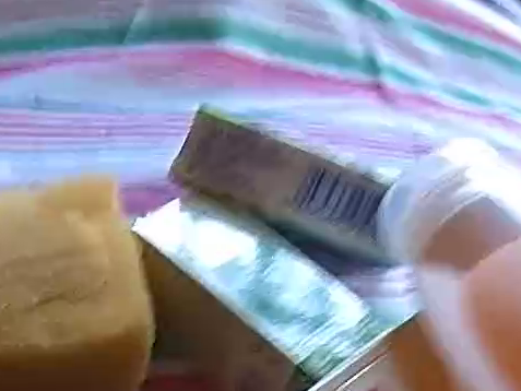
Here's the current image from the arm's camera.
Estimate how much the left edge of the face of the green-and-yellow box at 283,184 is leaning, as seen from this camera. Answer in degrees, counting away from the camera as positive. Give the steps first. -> Normal (right, down, forward): [-0.09, -0.11, -0.99]
Result: 3
